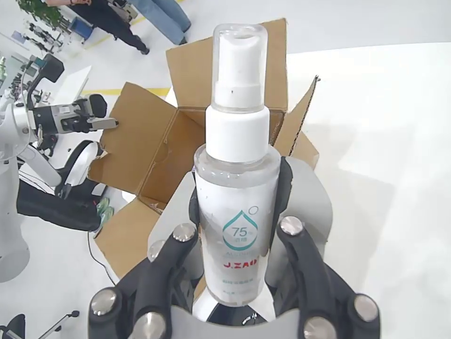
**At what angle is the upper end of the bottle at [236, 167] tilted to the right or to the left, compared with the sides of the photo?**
right by 1 degree

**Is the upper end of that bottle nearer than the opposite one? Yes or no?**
yes

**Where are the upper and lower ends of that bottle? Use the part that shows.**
[238, 24] and [233, 306]

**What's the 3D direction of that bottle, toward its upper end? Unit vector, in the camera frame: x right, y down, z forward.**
x=0.00, y=-0.95, z=-0.31

